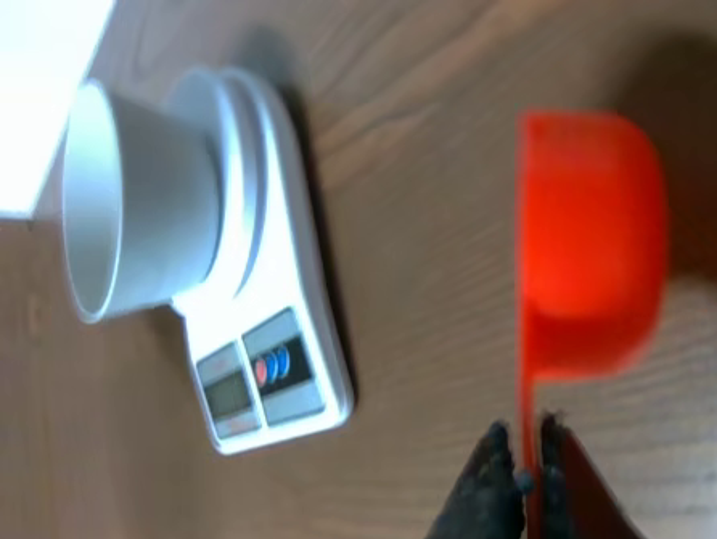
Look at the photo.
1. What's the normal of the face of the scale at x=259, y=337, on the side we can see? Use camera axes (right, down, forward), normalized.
x=-0.80, y=0.10, z=-0.59
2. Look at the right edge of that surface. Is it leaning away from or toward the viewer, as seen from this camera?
toward
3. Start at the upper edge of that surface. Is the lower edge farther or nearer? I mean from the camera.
farther
